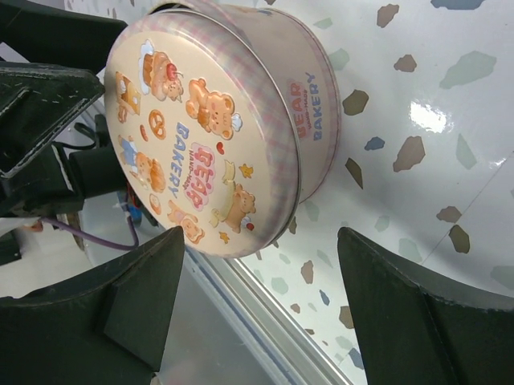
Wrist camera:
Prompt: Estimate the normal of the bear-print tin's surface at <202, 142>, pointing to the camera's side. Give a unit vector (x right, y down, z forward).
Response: [-0.59, 0.41, -0.70]

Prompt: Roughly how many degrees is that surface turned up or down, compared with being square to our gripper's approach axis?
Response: up by 19 degrees

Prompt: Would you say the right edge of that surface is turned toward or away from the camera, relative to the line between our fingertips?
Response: toward

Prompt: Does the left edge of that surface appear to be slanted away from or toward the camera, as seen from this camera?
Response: away

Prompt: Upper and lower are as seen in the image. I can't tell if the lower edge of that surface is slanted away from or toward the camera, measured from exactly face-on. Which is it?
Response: away

